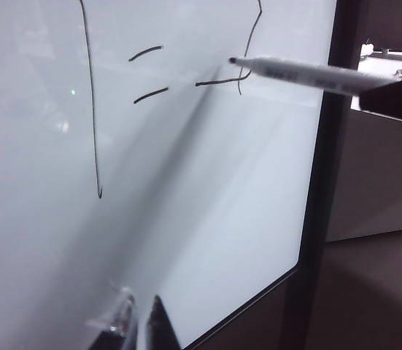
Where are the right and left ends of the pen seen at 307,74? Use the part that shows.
395,91 and 229,59
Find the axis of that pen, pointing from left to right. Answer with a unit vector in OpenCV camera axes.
(0.73, 0.37, -0.57)
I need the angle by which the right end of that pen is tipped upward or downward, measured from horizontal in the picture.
11° down.
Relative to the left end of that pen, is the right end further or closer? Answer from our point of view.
Closer.
